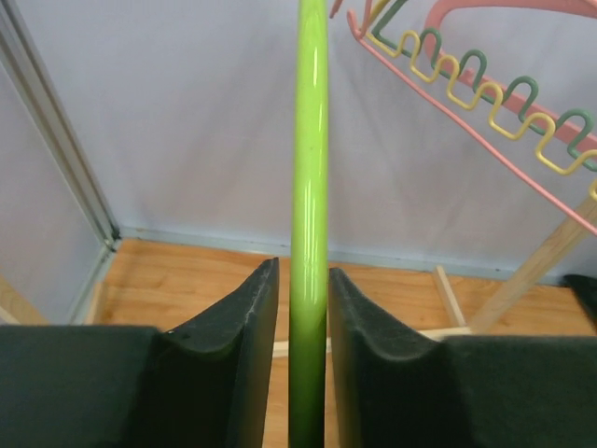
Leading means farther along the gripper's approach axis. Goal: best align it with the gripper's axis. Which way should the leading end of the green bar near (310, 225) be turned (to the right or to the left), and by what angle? 0°
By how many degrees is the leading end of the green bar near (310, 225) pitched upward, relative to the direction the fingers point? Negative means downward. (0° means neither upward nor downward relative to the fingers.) 22
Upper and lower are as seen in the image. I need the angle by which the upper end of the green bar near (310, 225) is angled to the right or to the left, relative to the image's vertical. to the right by 1°
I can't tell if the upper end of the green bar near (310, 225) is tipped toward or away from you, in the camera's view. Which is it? away from me
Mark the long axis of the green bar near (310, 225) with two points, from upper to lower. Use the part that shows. (313, 0) and (306, 447)
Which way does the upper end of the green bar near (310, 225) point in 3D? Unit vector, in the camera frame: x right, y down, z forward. x=0.02, y=-0.95, z=0.32
